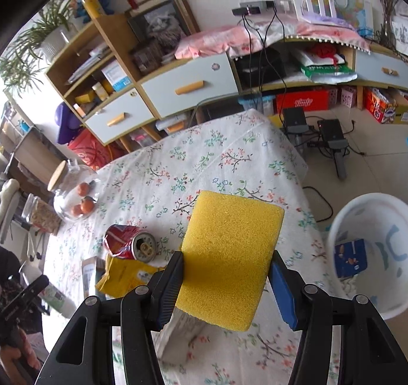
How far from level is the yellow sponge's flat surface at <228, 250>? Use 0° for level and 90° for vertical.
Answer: 8 deg
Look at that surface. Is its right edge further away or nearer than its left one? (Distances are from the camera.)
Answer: nearer
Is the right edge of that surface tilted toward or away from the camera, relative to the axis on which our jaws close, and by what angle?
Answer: toward by 11 deg
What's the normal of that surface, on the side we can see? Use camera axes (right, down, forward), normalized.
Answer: [-0.30, -0.44, -0.85]
